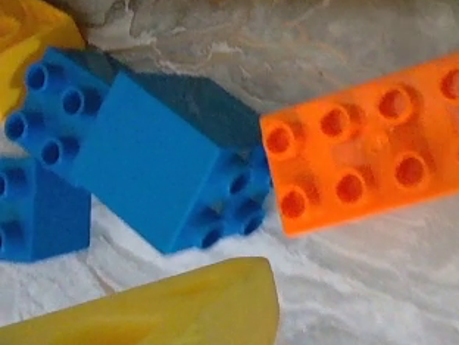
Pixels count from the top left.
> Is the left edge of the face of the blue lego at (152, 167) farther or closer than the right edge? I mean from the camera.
farther
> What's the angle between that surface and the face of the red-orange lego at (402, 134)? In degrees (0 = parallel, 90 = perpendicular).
1°
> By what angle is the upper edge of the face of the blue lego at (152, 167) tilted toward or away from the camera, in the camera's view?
5° toward
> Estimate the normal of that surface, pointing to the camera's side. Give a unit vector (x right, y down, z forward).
[-0.63, 0.08, -0.77]
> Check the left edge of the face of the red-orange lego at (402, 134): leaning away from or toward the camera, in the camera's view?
away
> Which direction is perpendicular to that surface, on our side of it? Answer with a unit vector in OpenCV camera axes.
[-0.63, 0.07, -0.77]
